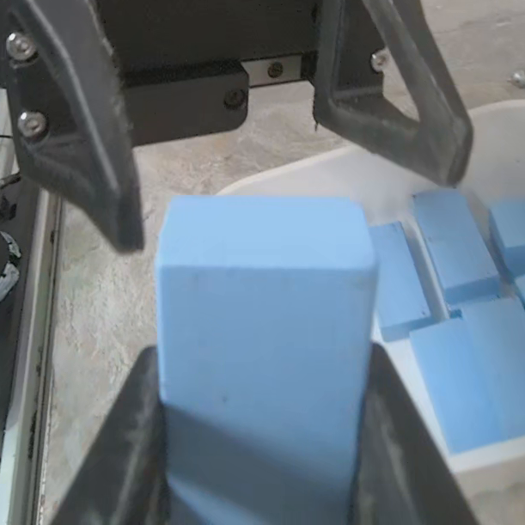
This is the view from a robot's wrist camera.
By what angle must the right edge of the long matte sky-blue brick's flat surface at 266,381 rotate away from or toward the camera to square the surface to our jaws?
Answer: 0°
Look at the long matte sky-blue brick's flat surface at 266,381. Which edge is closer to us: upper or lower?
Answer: The upper edge
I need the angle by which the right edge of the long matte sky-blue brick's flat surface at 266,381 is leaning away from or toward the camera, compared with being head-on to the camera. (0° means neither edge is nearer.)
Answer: 0°
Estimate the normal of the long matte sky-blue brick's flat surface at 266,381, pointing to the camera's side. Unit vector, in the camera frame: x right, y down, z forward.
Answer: (-0.01, 0.60, -0.80)
